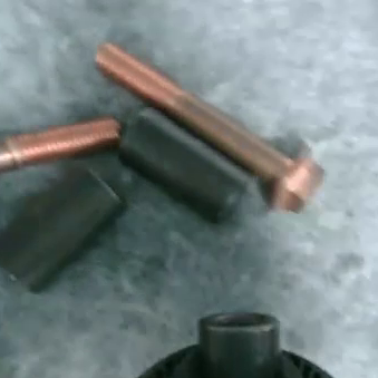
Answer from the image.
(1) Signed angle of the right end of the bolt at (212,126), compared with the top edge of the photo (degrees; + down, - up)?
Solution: 33
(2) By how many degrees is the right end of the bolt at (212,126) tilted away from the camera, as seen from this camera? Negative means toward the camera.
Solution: -18
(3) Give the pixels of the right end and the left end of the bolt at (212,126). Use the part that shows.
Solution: (313,193) and (97,50)
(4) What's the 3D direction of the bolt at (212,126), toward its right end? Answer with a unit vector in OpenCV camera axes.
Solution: (0.80, 0.53, -0.27)
